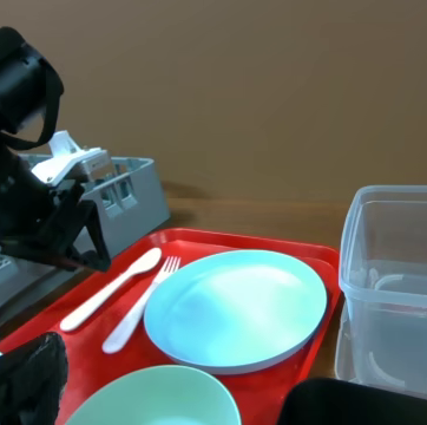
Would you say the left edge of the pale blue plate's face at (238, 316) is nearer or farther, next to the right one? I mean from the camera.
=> farther
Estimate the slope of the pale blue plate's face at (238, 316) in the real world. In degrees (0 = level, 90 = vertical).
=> 2 degrees
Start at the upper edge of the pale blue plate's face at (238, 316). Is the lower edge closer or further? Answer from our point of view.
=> closer
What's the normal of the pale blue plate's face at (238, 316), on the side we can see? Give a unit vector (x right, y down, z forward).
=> [-0.15, -0.90, -0.41]
